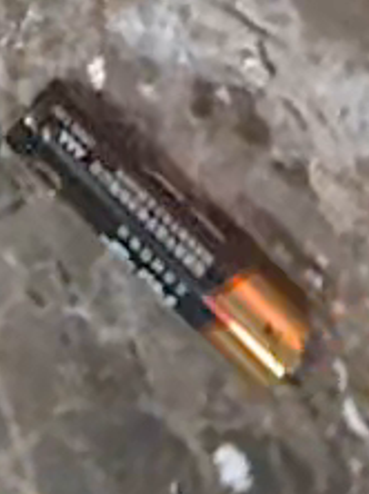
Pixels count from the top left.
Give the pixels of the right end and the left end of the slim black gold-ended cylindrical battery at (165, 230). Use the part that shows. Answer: (302, 362) and (32, 102)
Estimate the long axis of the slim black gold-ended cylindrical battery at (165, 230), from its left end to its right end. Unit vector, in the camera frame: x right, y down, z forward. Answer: x=0.75, y=0.66, z=0.10
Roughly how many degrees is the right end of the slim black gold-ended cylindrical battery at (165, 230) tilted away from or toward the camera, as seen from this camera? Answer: away by 5°
